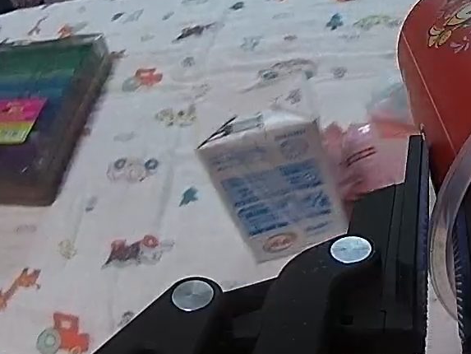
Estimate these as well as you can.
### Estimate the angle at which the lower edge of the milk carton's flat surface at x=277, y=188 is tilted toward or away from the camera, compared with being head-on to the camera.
48 deg away.

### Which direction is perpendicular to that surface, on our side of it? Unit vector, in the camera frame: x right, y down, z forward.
(0.09, 0.72, -0.68)

